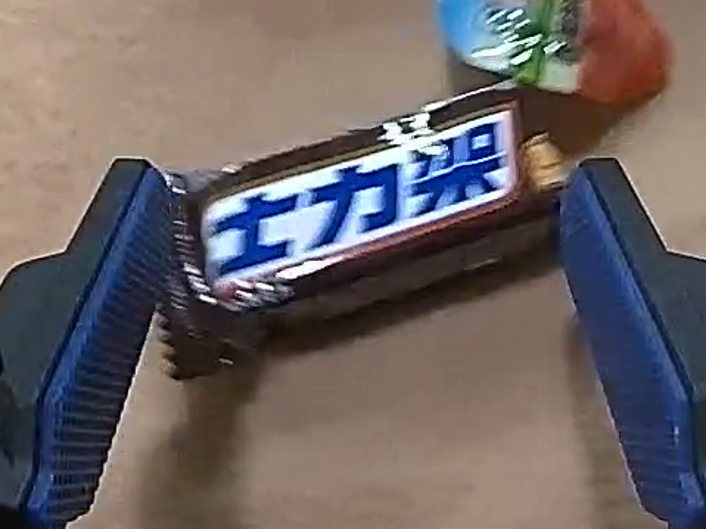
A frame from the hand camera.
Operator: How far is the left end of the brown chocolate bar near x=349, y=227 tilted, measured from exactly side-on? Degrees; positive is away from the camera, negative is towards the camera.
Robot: -5
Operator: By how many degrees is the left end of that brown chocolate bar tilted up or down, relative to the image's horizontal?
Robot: 23 deg down
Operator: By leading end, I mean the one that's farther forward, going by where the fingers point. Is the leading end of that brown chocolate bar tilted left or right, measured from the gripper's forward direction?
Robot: Right
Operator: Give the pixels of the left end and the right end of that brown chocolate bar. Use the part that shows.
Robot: x=144, y=308 and x=551, y=137
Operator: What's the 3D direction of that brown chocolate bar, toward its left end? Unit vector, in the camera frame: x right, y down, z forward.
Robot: x=-0.92, y=0.40, z=-0.07
